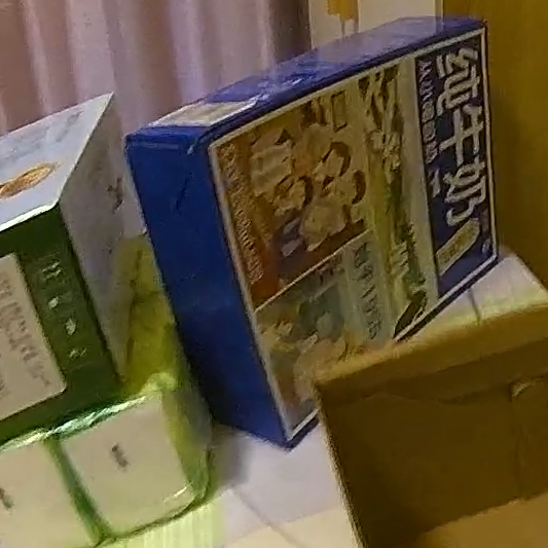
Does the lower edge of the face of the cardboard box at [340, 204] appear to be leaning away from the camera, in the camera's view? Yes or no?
Yes.

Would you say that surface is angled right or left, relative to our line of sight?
Right.

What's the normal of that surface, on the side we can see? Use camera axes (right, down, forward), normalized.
(0.66, 0.15, -0.73)

